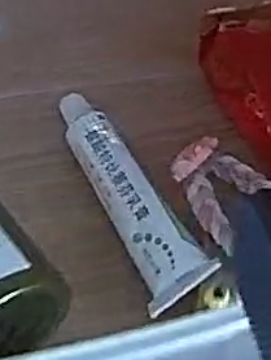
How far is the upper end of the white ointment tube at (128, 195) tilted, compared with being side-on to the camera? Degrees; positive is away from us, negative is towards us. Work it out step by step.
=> Ends: upper (65, 95); lower (191, 295)
Axis, lower to upper (right, down, forward): [-0.47, -0.73, 0.50]
Result: 30
